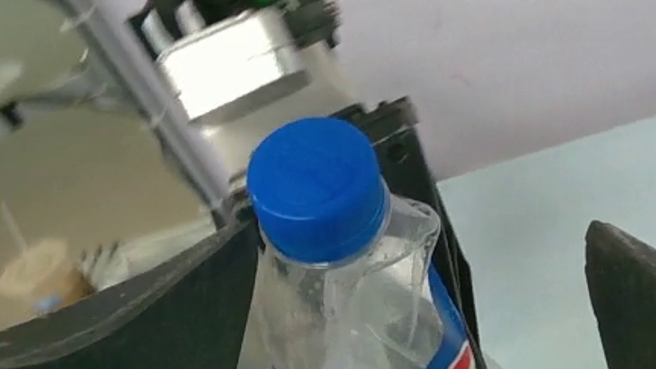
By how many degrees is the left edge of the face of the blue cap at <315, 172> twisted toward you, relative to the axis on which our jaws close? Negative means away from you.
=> -6
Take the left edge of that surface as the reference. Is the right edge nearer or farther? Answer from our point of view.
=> Nearer.
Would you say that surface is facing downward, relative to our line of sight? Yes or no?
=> No.
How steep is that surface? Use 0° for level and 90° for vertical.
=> 18°.
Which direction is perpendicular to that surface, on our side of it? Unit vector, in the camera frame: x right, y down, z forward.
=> [-0.25, -0.56, -0.79]
